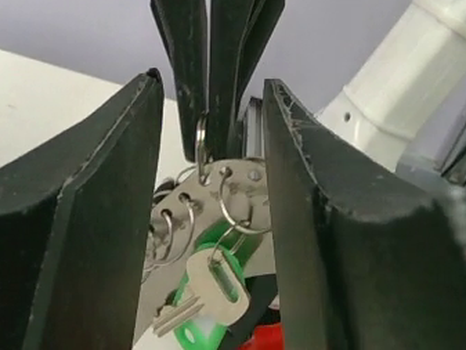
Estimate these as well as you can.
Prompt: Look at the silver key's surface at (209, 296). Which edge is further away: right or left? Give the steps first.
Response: Normal (right, down, forward): x=-0.24, y=0.38, z=-0.90
Result: Left

